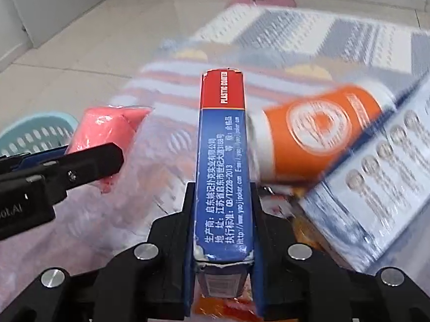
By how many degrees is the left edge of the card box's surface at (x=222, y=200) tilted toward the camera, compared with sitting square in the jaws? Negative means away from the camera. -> -3
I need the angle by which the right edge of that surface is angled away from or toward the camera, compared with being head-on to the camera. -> 3 degrees toward
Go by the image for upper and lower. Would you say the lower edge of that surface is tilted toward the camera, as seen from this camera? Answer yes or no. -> Yes
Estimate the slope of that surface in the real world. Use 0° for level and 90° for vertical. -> 7 degrees
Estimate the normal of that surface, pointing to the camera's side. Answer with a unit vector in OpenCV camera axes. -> x=-0.07, y=-0.63, z=-0.77
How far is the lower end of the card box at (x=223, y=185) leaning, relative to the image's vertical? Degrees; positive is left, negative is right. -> 0
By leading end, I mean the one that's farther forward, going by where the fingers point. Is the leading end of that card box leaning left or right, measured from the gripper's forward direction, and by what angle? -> 0 degrees
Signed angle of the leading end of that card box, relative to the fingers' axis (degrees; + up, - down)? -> 31
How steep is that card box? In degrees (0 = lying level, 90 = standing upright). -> 4 degrees
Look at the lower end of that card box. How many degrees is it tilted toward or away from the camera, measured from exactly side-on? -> 38 degrees toward
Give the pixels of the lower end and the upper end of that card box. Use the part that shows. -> (x=223, y=300) and (x=223, y=68)
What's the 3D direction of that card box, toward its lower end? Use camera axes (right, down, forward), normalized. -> x=-0.02, y=0.80, z=-0.60
